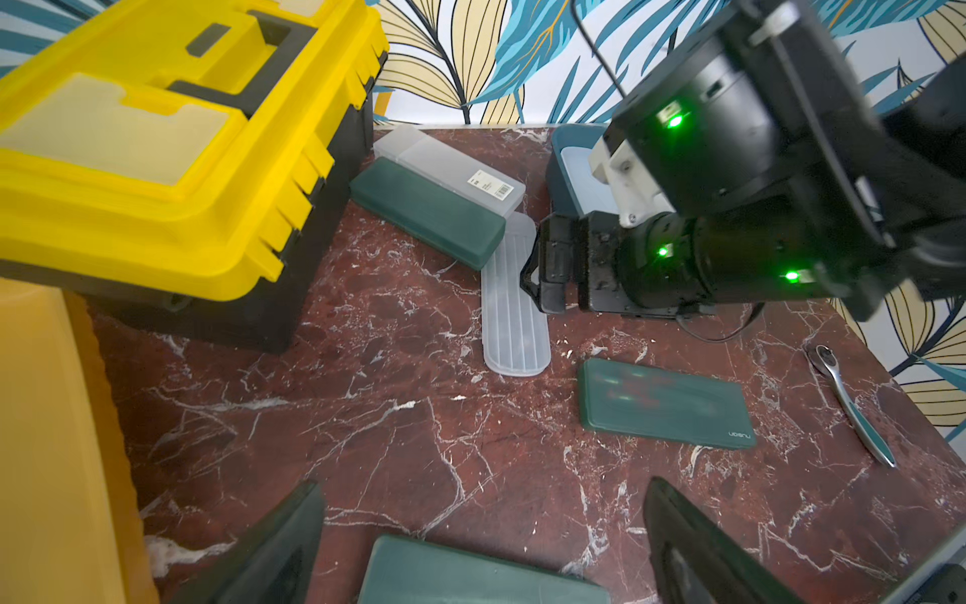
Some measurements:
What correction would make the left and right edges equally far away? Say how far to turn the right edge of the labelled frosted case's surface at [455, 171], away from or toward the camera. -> turn it 7° toward the camera
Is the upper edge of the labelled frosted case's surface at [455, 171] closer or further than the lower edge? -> further
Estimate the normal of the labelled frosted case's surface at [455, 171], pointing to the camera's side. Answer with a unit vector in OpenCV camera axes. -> (0.13, -0.57, -0.81)
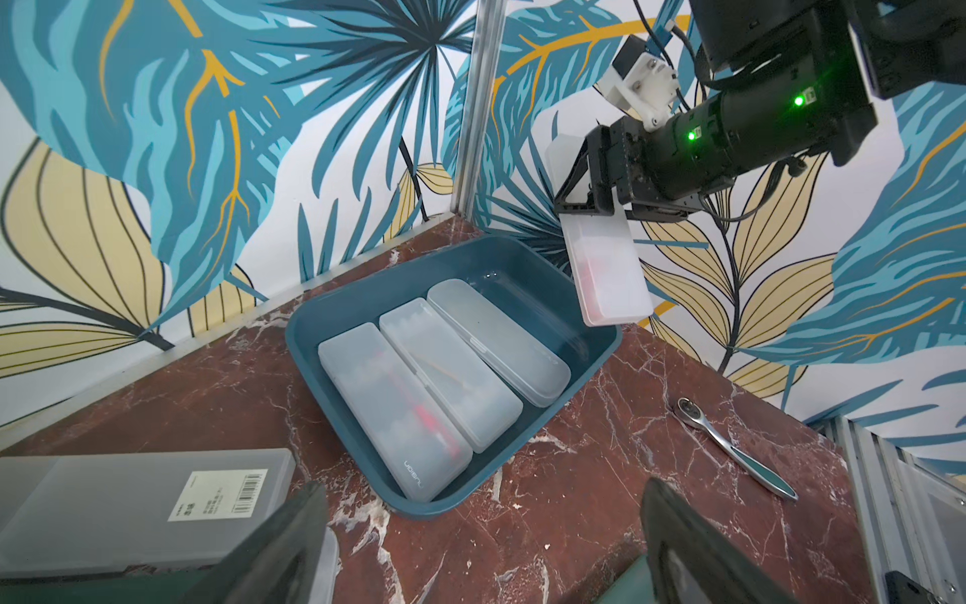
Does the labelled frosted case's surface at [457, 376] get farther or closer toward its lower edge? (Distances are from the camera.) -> closer
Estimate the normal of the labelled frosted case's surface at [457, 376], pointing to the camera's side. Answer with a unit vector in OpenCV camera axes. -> (0.16, -0.71, -0.69)
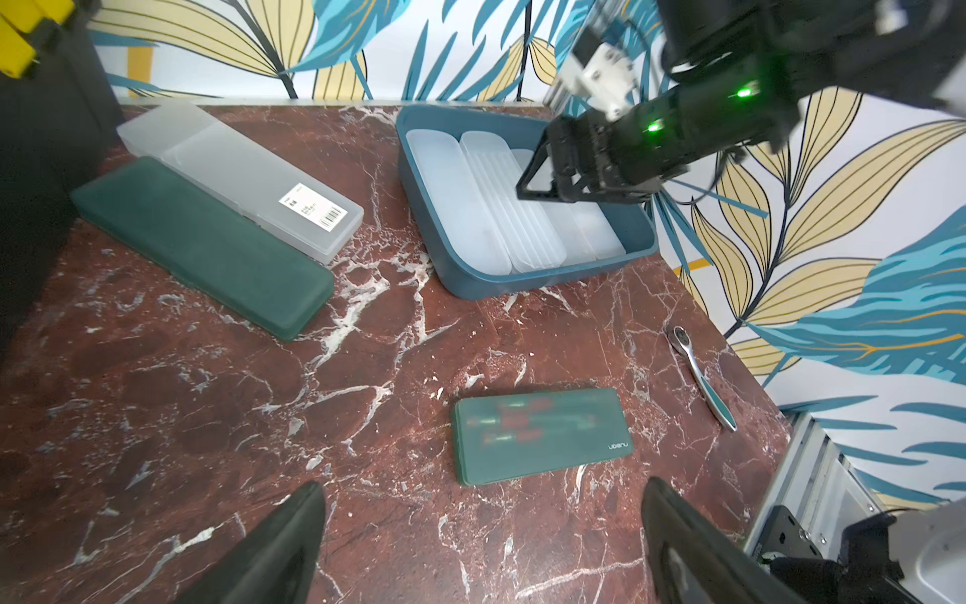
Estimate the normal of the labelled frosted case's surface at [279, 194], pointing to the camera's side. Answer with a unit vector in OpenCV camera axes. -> (0.41, -0.47, -0.78)
